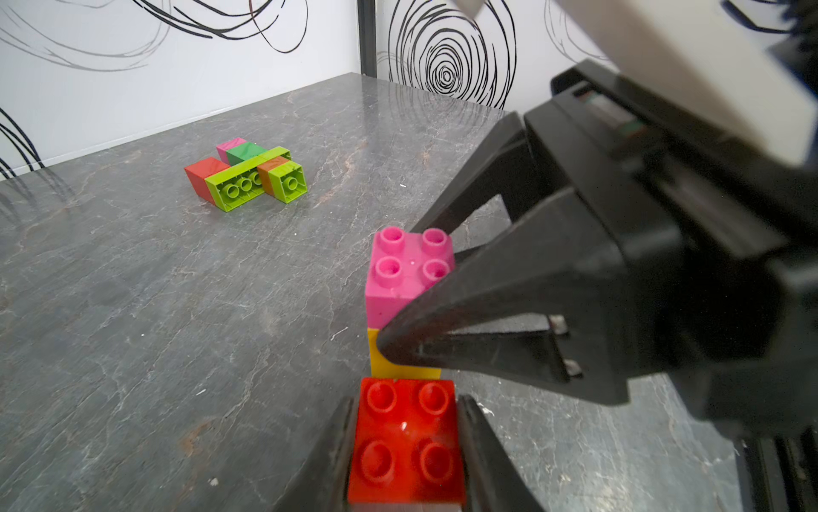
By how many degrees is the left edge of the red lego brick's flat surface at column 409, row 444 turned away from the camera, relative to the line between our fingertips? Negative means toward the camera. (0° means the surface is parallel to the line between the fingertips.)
-2
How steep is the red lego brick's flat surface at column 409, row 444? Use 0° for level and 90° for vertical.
7 degrees
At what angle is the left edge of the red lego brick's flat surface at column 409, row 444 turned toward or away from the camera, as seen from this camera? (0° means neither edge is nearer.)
2 degrees toward the camera
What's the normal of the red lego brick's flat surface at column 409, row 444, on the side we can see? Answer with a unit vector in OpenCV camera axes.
(0.04, -0.64, -0.77)
